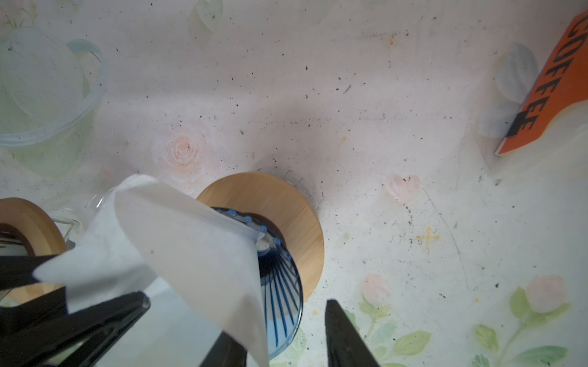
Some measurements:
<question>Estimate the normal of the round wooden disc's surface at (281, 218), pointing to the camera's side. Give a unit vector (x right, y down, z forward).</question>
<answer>x=-0.12, y=0.13, z=-0.98</answer>
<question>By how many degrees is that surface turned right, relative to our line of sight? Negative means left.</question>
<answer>-11</answer>
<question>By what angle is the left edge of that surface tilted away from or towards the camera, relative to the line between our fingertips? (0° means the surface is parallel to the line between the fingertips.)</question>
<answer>9° away from the camera.</answer>
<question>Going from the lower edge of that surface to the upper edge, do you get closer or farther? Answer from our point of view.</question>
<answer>Closer.</answer>
